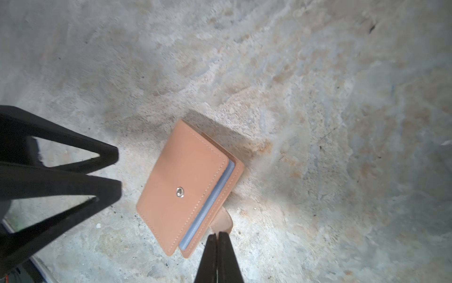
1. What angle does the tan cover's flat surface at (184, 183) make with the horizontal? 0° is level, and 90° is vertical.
13°
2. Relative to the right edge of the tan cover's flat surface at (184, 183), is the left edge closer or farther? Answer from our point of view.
Farther
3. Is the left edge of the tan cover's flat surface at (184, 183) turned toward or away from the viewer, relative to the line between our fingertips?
Away from the viewer
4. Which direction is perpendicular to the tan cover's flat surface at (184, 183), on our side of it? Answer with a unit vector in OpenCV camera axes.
[-0.43, -0.18, -0.89]
